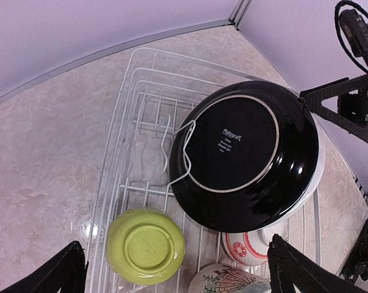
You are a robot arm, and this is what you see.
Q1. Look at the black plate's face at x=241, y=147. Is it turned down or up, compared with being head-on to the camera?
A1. up

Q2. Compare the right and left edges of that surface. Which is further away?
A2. the left edge

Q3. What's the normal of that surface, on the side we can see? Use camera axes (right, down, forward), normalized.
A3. (-0.56, -0.38, -0.74)

